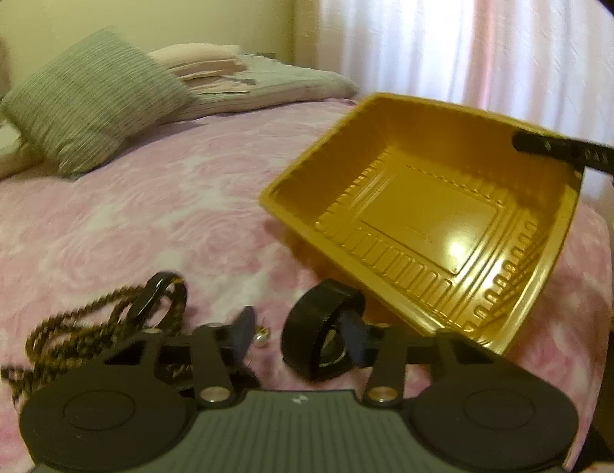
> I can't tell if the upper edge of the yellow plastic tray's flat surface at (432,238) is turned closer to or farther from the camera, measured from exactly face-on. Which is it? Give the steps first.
Normal (right, down, forward): x=-0.45, y=-0.57, z=-0.69
Result: farther
